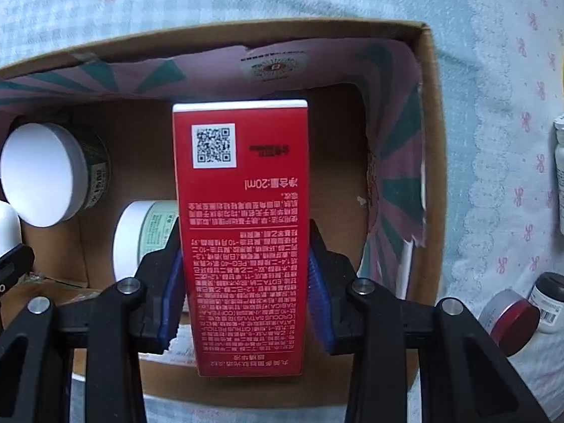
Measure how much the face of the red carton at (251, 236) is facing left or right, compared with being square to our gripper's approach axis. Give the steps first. Normal (right, down, forward): (0.10, 0.31, -0.94)
Fingers: (-0.12, -0.44, 0.89)
Result: 2° left
